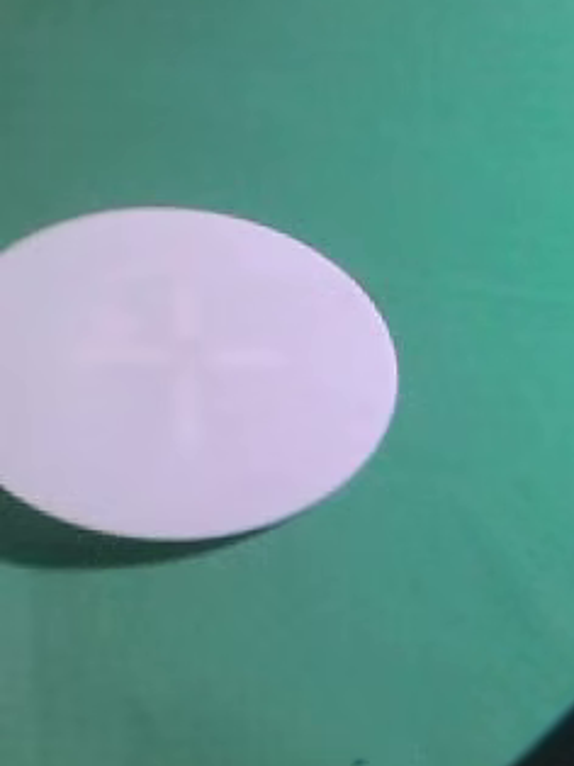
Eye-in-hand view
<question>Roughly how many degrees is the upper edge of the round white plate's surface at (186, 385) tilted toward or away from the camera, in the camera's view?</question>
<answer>away by 38 deg</answer>
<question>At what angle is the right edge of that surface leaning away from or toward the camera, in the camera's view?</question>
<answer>away by 3 deg</answer>
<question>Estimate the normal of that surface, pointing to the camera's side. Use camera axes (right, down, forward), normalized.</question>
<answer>x=0.09, y=-0.62, z=-0.78</answer>
